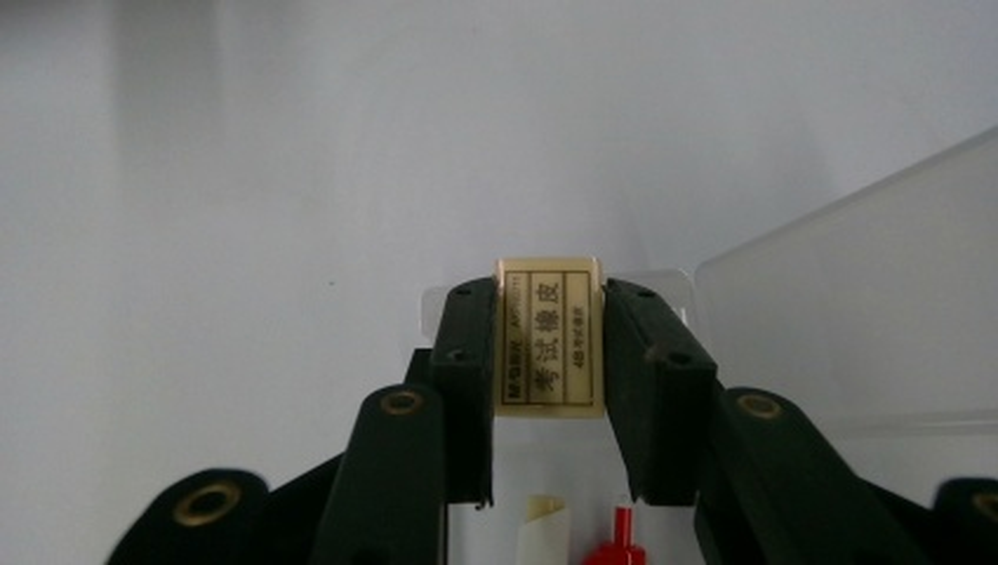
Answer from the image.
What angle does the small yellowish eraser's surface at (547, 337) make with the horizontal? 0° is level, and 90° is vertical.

9 deg.

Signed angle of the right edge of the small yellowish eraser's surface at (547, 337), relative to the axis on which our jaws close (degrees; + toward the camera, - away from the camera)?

4

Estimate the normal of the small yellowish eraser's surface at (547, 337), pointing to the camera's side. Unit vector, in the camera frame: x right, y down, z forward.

(-0.07, -0.14, -0.99)

